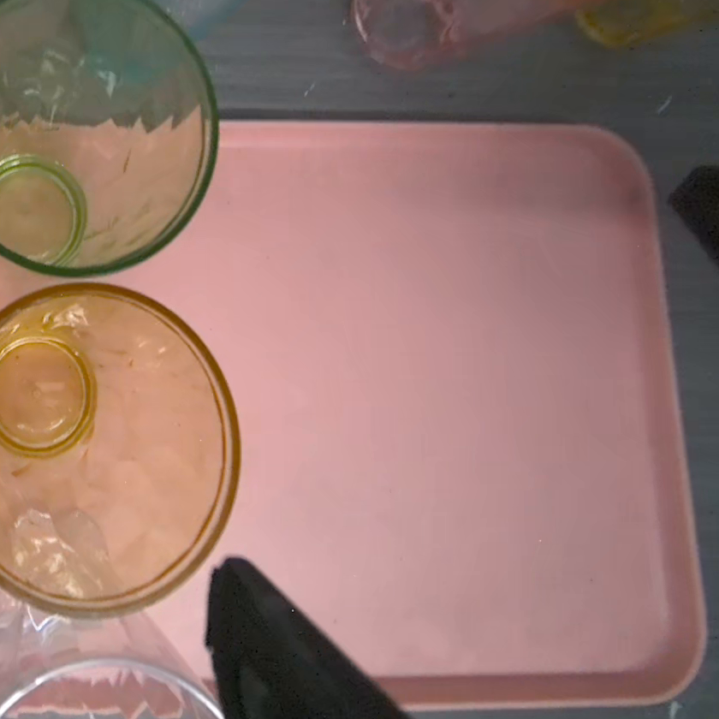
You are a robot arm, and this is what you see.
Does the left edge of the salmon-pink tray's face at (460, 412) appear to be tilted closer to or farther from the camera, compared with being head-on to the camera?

Closer.

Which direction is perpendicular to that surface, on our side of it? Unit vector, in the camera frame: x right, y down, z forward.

(0.57, 0.01, -0.82)

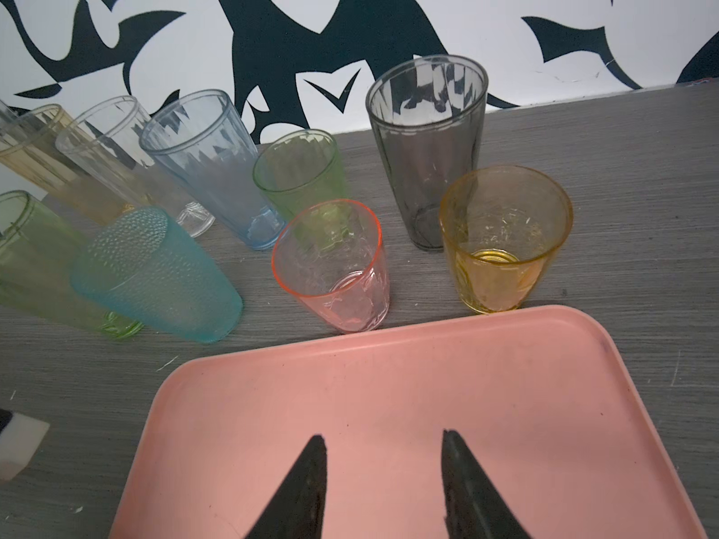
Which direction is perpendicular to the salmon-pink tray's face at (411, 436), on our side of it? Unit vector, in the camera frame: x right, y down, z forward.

(-0.26, -0.55, -0.79)

